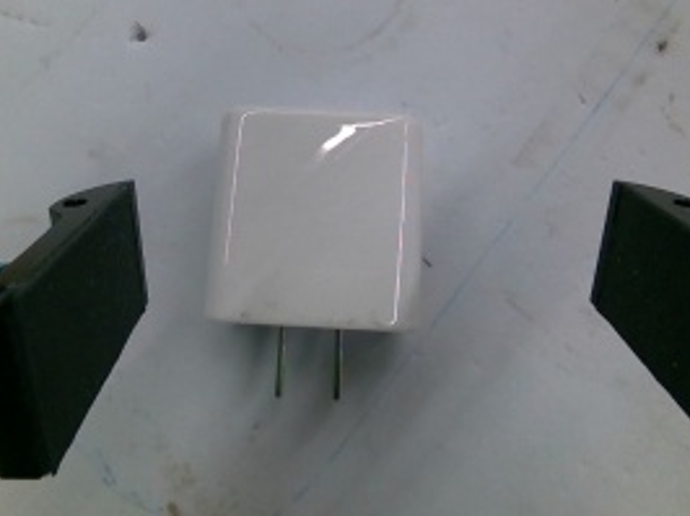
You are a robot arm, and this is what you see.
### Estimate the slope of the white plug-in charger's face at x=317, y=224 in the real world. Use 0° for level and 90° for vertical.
1°.

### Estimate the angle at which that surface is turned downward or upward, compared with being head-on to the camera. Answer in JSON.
{"direction": "up", "degrees": 11}

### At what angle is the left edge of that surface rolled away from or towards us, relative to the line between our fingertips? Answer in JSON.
{"direction": "away", "degrees": 1}

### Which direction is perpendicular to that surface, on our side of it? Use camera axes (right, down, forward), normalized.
[0.03, -0.12, -0.99]

